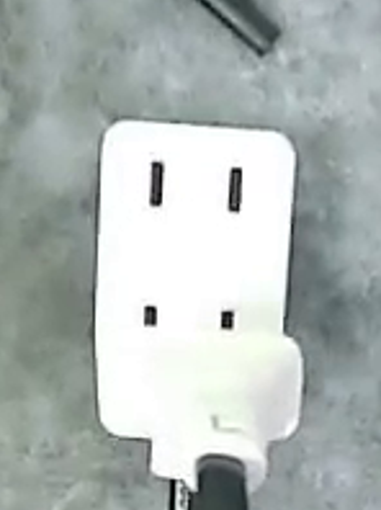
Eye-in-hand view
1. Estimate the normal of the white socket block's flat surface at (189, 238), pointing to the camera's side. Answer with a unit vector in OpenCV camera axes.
x=-0.06, y=0.01, z=-1.00
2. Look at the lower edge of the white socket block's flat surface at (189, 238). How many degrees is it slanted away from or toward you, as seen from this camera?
0°.
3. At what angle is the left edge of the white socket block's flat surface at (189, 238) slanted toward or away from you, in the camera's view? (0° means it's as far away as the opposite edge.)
Away by 3°.
